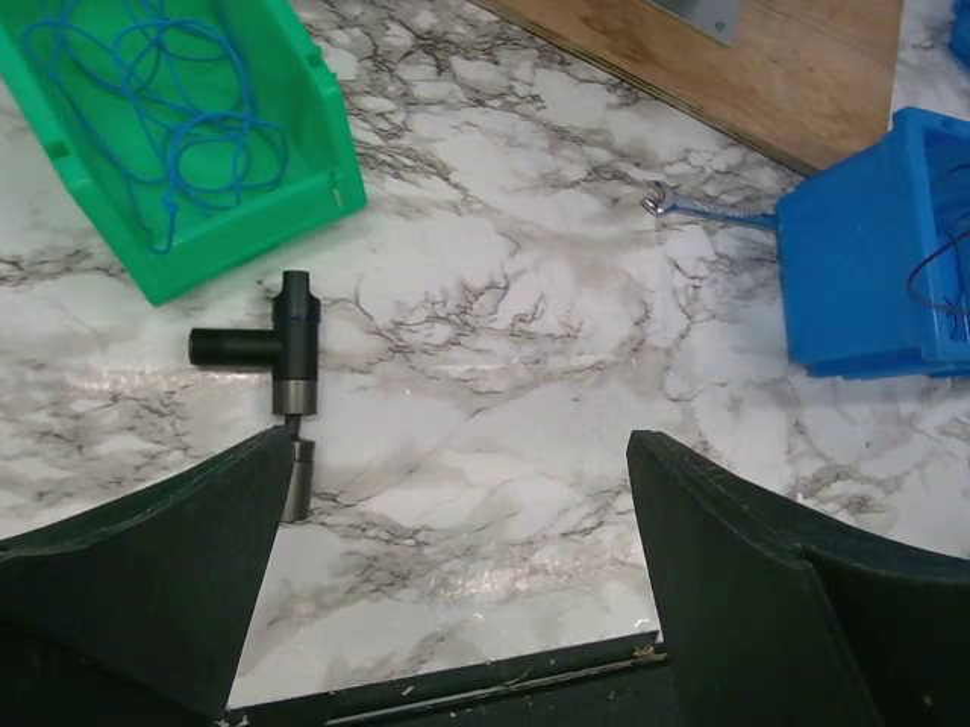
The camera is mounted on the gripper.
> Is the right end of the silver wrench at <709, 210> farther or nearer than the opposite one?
Farther.
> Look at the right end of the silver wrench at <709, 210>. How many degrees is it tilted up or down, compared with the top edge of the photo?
Down by 12°.
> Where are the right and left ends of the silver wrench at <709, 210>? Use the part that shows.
<778, 225> and <643, 196>
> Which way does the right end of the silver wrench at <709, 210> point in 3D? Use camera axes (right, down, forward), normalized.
[0.95, 0.09, 0.31]
